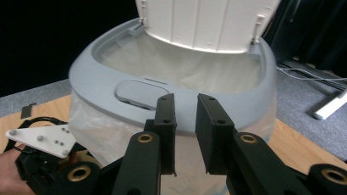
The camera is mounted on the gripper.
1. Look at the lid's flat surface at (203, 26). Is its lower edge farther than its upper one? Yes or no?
Yes.
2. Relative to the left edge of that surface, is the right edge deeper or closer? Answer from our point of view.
Closer.
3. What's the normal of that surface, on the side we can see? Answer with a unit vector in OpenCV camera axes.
(-0.36, 0.60, -0.71)
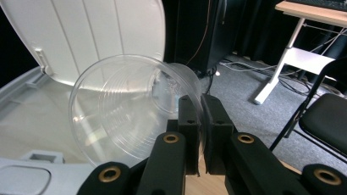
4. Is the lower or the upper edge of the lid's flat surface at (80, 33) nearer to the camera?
Upper.
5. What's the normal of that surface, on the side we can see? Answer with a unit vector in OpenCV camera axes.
(-0.10, 0.67, -0.73)
